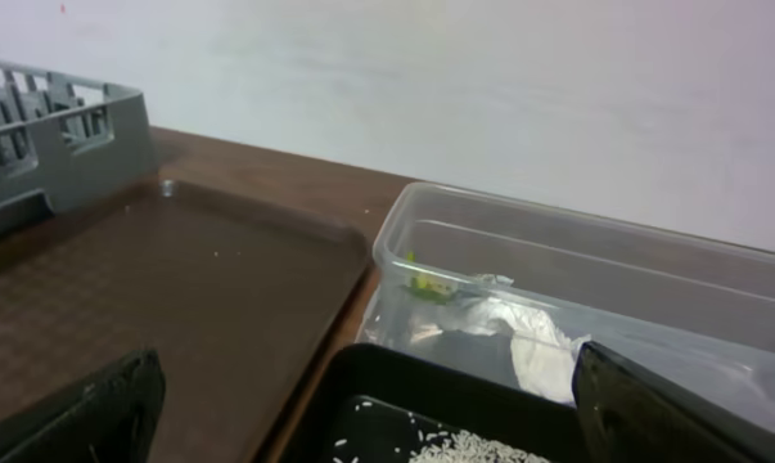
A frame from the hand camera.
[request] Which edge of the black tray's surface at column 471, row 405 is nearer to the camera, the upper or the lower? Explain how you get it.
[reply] Normal (right, down, forward): x=-0.27, y=0.31, z=-0.91
Result: the upper edge
